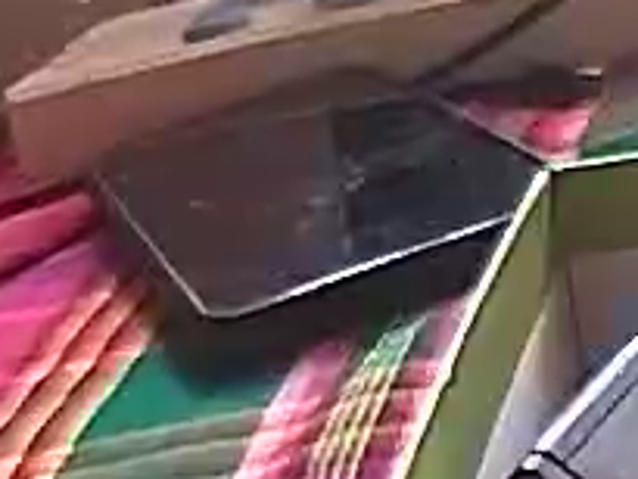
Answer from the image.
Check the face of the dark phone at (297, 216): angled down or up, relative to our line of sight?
Up
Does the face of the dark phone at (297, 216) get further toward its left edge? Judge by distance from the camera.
Yes
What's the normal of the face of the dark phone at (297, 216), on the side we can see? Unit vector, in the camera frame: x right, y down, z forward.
[-0.25, -0.92, -0.32]
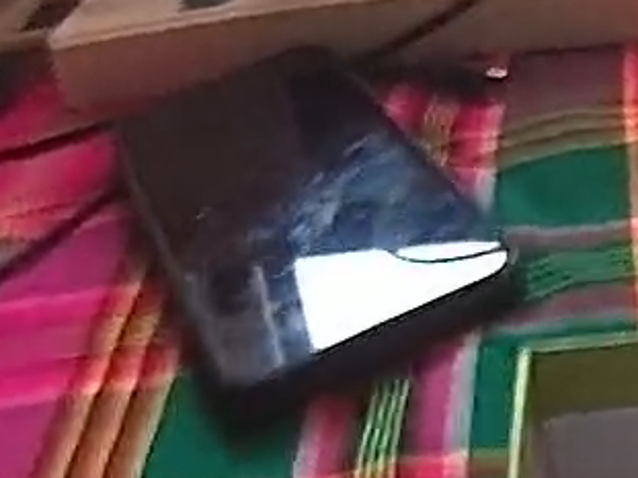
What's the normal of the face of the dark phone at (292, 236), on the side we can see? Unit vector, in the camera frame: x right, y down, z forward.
[-0.22, -0.82, -0.52]
